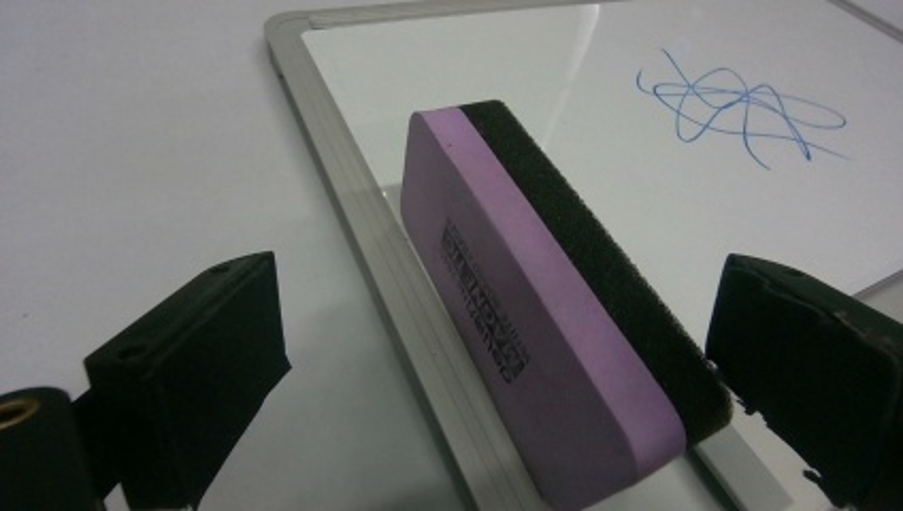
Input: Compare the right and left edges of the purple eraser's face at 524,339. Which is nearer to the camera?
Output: right
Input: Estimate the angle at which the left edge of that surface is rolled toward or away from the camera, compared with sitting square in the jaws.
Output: away by 61°
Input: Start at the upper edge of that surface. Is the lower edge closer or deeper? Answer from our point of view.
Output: deeper
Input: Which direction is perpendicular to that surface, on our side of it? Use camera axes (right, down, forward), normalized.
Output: x=-0.87, y=0.22, z=-0.44
